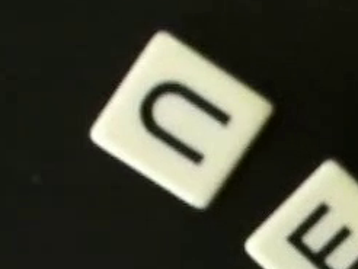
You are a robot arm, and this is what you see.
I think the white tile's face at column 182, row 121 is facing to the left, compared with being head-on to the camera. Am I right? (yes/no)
Yes.

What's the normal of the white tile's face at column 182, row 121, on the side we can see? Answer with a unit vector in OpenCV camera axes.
x=-0.23, y=0.04, z=-0.97

